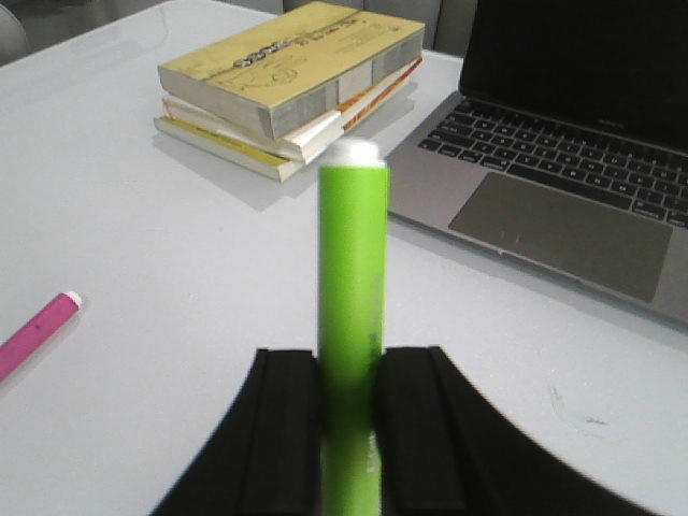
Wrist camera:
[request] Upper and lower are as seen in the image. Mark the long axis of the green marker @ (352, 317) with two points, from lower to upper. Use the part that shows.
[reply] (349, 515) and (354, 138)
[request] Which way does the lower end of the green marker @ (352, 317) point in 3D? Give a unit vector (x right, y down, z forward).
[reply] [-0.01, 0.97, 0.23]
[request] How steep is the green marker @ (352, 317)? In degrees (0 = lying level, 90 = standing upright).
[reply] 58°
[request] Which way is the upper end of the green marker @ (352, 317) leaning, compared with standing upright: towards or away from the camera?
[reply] away
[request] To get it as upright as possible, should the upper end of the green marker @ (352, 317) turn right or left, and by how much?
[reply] turn it left by 3°
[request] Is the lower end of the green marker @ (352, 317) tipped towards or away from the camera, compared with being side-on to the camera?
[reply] away
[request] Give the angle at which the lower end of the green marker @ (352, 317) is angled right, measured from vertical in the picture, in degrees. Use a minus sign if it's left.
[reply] -1
